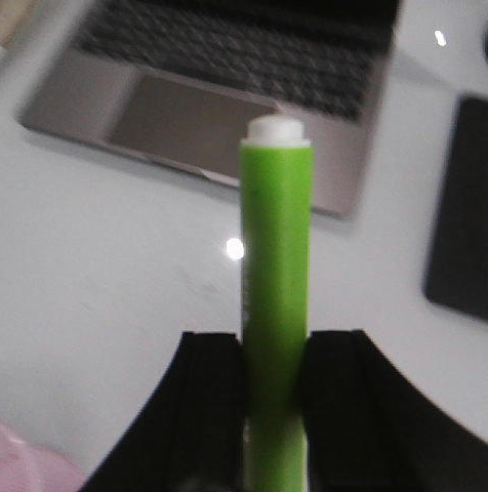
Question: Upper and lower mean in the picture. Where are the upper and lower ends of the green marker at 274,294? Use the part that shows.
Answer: 277,115 and 270,491

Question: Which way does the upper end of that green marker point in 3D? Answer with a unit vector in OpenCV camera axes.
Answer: (0.00, -0.95, -0.31)

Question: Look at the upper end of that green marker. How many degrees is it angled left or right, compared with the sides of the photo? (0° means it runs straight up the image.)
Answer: Right by 1 deg.

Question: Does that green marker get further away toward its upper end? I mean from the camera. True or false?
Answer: False.

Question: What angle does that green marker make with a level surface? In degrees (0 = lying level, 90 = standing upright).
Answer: 44 deg.

